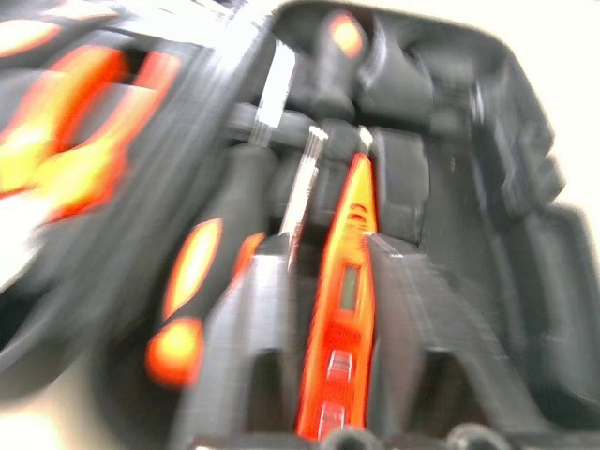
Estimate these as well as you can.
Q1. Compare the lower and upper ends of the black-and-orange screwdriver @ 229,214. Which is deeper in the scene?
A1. Upper

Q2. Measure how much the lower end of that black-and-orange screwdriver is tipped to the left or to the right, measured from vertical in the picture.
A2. Left by 22 deg

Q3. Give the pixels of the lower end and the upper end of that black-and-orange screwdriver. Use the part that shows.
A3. 160,384 and 297,51

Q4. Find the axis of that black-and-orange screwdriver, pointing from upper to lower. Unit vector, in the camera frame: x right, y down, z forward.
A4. [-0.17, 0.74, -0.65]

